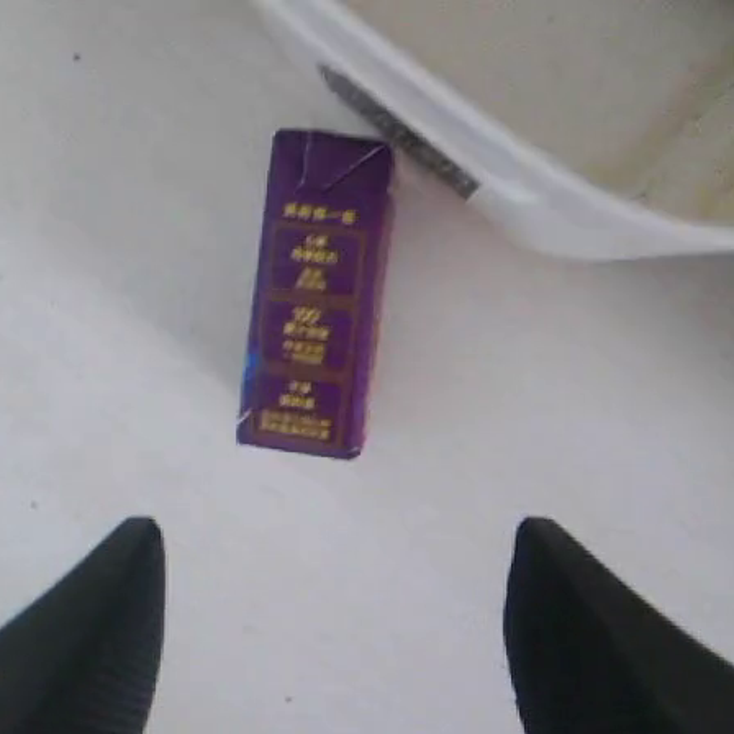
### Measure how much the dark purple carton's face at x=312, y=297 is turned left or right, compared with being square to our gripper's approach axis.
Left by 8°

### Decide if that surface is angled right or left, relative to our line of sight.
Left

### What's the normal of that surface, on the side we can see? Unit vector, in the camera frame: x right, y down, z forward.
x=-0.08, y=0.03, z=-1.00

